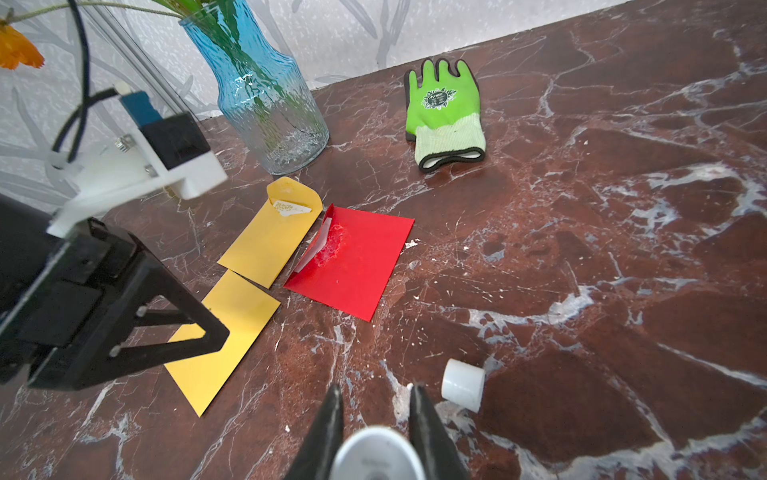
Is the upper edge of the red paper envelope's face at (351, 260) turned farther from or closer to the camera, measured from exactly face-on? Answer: Farther.
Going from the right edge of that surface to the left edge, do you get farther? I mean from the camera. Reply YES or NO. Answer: YES
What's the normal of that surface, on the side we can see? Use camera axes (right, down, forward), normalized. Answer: x=-0.28, y=-0.60, z=-0.75
